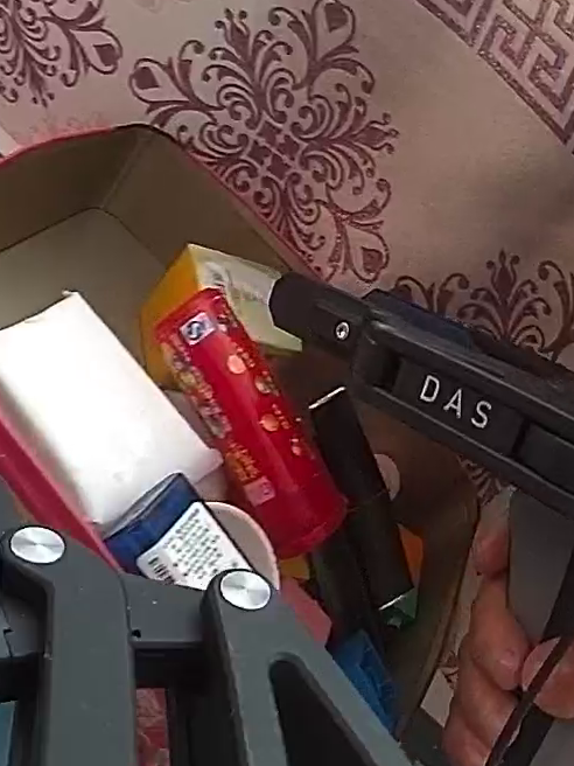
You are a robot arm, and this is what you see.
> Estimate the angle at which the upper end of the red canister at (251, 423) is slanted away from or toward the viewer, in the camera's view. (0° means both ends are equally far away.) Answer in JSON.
{"direction": "none", "degrees": 0}
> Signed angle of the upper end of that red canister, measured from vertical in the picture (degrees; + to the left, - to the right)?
27
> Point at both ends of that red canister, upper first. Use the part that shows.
(183, 301) and (310, 549)
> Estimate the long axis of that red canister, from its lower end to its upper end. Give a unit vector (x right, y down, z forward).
x=-0.53, y=-0.85, z=0.02
